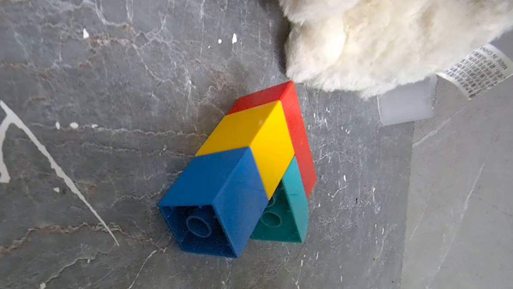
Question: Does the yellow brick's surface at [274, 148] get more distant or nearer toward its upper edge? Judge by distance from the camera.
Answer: More distant

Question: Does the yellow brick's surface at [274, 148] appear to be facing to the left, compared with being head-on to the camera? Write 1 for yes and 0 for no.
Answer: 0

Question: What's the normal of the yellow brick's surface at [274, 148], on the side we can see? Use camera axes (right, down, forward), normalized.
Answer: x=0.88, y=-0.13, z=-0.45

